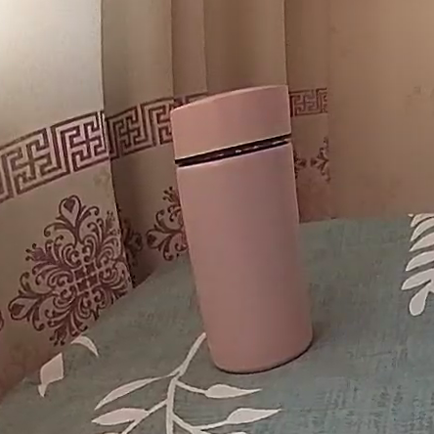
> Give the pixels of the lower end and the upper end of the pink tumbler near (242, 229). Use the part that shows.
(265, 369) and (229, 91)
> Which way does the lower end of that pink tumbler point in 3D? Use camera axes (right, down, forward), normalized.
x=0.19, y=0.97, z=0.18
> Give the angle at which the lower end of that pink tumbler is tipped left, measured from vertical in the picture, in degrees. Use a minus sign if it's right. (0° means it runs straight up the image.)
-7
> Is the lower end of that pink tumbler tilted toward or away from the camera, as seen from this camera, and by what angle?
away by 13°
